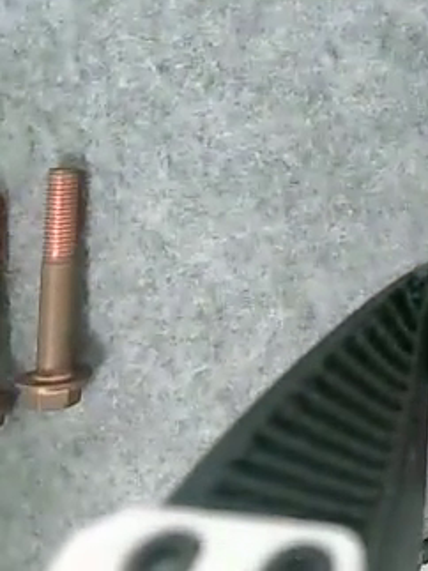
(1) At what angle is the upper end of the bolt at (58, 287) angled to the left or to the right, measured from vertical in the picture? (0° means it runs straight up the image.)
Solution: right by 3 degrees
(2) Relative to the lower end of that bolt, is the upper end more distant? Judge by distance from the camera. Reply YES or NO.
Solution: NO
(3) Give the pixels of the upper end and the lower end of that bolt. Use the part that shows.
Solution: (65, 168) and (53, 409)
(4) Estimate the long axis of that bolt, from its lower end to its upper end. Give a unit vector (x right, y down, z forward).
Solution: [0.02, -0.98, -0.18]
